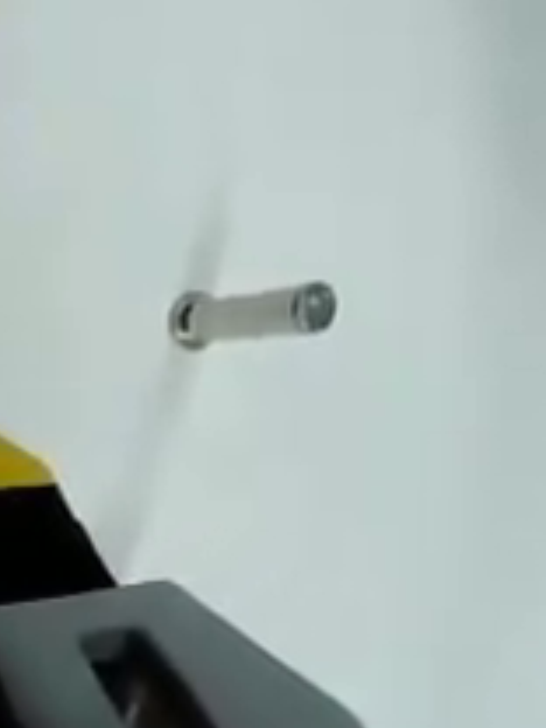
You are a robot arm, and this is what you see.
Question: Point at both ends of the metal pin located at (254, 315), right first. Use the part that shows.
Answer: (337, 306) and (169, 322)

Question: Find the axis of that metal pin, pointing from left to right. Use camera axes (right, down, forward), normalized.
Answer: (0.61, 0.03, -0.80)

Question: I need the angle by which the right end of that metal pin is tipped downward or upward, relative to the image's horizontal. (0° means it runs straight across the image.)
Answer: Up by 6 deg

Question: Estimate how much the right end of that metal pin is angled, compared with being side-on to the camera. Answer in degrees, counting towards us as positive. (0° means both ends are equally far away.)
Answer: 55

